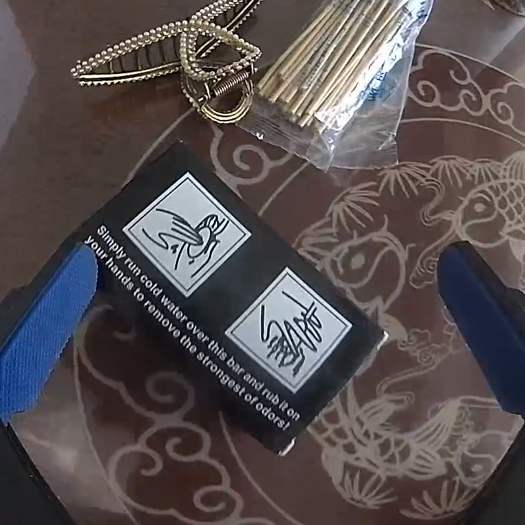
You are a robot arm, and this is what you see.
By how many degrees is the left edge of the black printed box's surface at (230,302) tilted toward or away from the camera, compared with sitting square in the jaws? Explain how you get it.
Normal (right, down, forward): [0.17, -0.19, -0.97]
Line between the fingertips: [1.00, 0.00, 0.02]
Result: toward the camera by 9°

